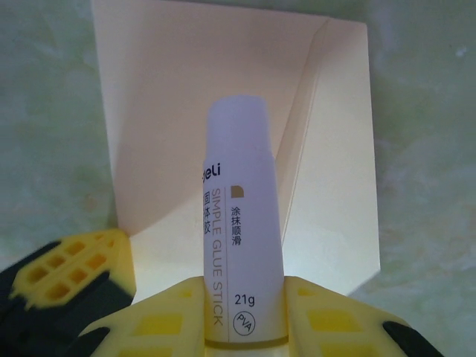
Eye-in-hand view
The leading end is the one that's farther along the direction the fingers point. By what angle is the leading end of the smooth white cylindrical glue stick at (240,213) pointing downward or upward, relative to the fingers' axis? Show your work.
Ends: upper (238,95); lower (243,343)
Axis, lower to upper (right, down, forward): x=-0.02, y=-0.95, z=0.30
Fingers: x=0.01, y=-0.42, z=0.91
Result: up by 48 degrees
